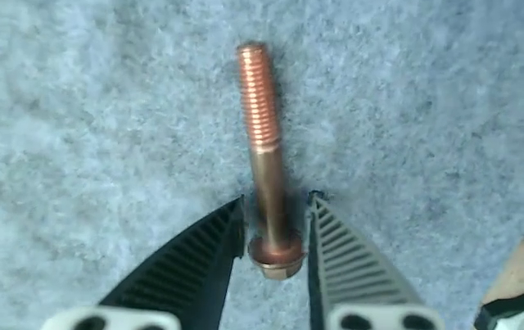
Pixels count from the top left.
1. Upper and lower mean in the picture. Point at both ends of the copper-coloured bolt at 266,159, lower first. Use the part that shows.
279,279 and 253,42
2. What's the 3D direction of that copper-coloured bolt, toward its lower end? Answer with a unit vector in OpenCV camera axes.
x=0.10, y=0.89, z=0.44
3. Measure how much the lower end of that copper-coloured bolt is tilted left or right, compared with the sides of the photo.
right by 6°
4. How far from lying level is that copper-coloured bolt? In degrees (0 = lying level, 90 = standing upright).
4°
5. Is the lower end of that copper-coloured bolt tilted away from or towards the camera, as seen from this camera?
away
